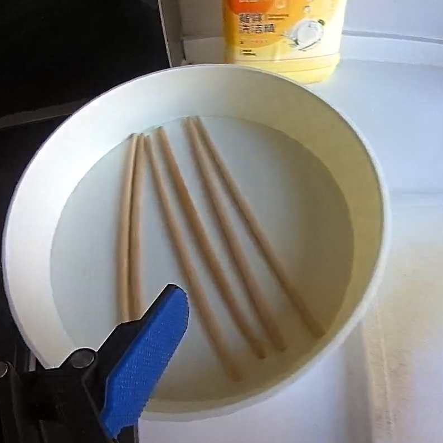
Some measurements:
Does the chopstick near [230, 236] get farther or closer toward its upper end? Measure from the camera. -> farther
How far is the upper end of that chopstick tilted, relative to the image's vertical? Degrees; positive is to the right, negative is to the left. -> -22
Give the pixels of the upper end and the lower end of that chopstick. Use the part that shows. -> [188, 117] and [282, 351]
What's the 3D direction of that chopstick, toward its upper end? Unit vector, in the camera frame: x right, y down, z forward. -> (-0.31, -0.80, 0.52)
